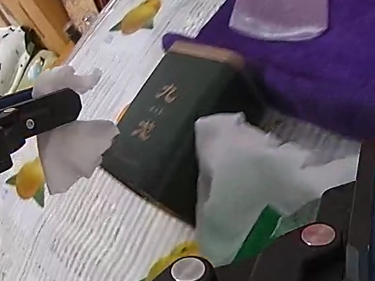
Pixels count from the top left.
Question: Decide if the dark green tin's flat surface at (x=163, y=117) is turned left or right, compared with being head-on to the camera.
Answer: left

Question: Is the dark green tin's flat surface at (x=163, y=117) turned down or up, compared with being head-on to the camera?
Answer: up

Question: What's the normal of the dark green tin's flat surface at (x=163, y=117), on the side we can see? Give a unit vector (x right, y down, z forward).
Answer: x=-0.51, y=-0.51, z=-0.69

